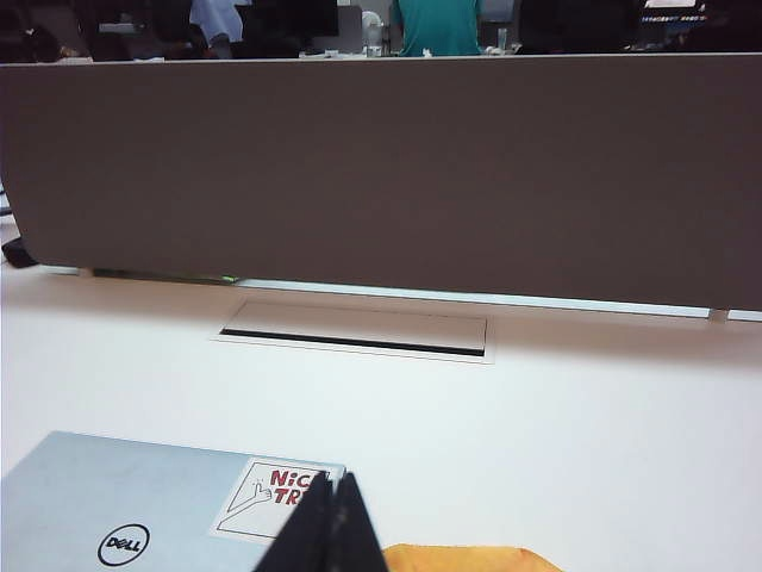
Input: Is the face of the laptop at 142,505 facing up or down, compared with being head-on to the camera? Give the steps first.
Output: Normal (right, down, forward): [-0.04, -0.88, -0.47]
Result: up
